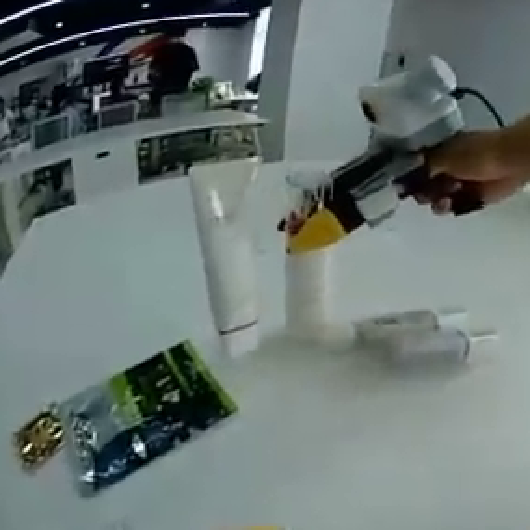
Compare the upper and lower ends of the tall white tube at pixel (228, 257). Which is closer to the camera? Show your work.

Ends: upper (222, 161); lower (242, 353)
Axis, lower to upper (right, down, forward): (-0.08, -0.90, -0.43)
Result: Upper

